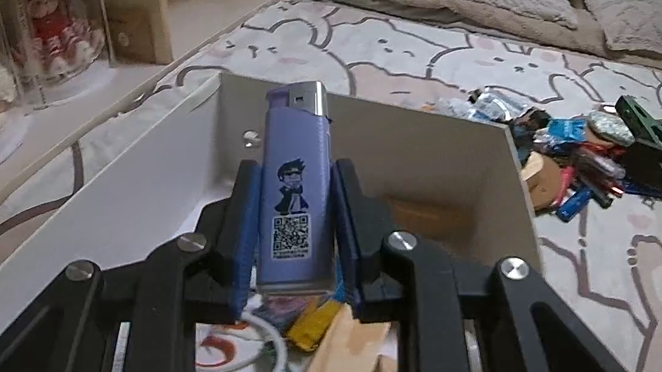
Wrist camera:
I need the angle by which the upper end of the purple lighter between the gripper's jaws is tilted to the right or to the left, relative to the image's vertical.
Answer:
To the right by 1°.
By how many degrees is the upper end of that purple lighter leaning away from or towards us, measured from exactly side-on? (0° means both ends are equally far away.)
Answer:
Away from us by 31°.
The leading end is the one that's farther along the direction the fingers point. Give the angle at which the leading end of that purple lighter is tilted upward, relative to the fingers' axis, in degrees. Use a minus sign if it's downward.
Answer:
29
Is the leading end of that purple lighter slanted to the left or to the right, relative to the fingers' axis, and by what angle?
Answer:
To the right by 2°.
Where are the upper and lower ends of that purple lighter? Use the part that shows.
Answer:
[296, 81] and [292, 296]
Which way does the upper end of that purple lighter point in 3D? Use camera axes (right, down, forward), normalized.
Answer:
x=-0.04, y=-0.88, z=0.48
